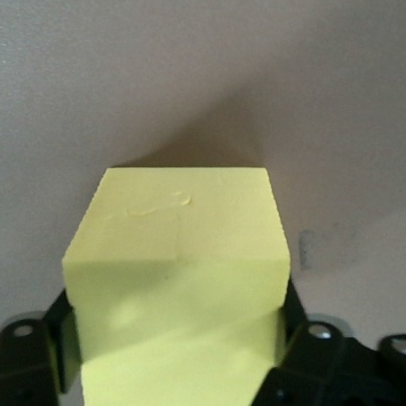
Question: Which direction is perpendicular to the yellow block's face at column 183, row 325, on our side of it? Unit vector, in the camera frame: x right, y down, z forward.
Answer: x=0.00, y=0.48, z=-0.88

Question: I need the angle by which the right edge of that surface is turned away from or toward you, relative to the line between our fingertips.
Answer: away from me by 1 degree

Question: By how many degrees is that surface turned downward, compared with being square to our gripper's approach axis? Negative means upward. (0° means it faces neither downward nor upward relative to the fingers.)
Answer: 15

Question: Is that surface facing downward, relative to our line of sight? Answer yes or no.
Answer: yes

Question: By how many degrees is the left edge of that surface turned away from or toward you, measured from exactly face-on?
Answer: away from me by 2 degrees

